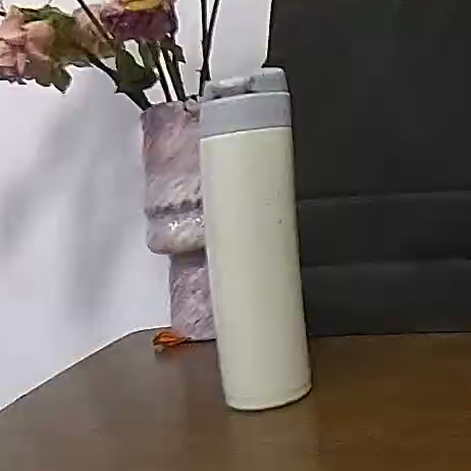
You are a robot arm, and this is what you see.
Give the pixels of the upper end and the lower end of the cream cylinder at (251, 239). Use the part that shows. (247, 70) and (267, 408)
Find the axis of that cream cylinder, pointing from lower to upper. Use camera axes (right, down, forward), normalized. x=-0.10, y=-0.99, z=-0.09
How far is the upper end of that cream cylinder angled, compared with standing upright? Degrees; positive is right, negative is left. 2
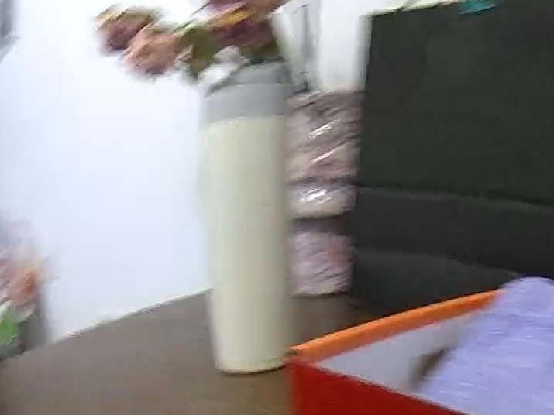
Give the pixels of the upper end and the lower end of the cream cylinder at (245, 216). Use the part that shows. (245, 64) and (254, 371)
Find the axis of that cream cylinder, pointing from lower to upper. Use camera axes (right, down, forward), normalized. x=-0.04, y=-1.00, z=-0.08
